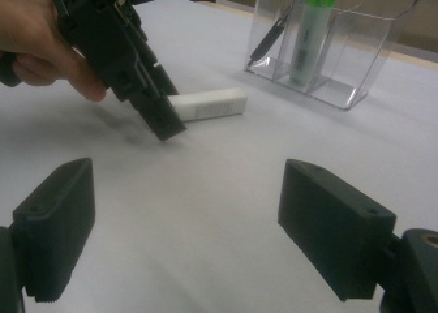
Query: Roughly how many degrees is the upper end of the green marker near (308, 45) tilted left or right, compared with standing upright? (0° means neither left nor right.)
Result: Left by 3°
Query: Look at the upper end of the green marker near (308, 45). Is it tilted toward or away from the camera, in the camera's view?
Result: Toward
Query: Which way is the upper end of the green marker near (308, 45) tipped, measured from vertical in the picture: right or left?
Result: Right
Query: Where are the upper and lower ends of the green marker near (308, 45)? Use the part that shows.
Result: (321, 0) and (297, 86)
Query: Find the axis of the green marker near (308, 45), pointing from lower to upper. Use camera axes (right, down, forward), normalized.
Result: [0.08, -0.75, -0.66]
